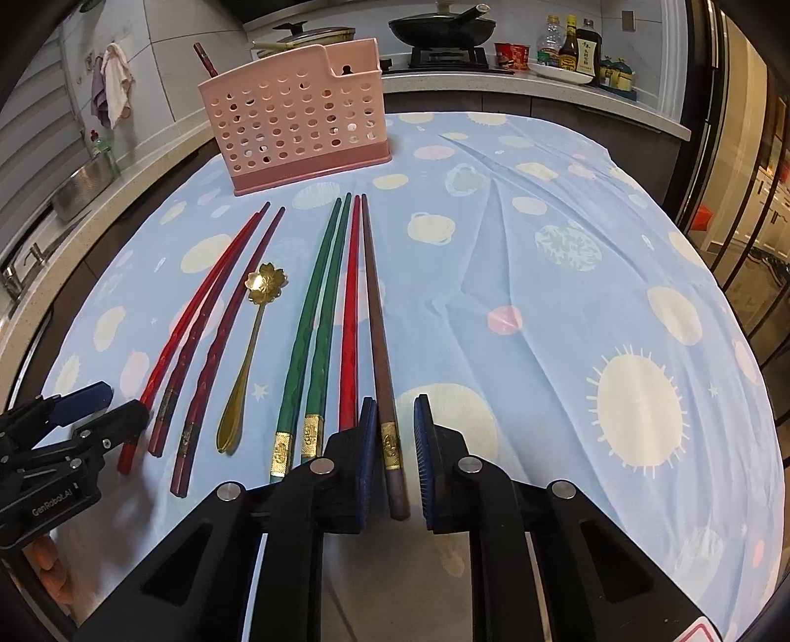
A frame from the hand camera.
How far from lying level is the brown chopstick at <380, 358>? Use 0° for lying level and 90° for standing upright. 0°
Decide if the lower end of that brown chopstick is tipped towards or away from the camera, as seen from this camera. towards the camera
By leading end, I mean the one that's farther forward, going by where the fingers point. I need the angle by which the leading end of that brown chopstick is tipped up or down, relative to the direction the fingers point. 38° up
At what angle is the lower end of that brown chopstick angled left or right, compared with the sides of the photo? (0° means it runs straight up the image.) 7° right
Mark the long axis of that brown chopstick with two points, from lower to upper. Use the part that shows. <401, 521> and <364, 195>
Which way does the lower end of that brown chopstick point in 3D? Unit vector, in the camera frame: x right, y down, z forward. [0.12, 0.76, -0.63]
